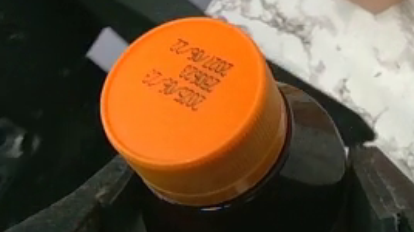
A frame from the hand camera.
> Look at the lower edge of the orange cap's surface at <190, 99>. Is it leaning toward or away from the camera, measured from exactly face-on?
toward
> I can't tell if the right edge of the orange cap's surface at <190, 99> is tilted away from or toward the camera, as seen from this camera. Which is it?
toward
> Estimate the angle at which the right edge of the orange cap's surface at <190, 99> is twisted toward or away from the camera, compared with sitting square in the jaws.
toward by 11 degrees
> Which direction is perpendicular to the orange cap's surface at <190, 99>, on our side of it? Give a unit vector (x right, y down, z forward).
(-0.28, -0.47, -0.83)
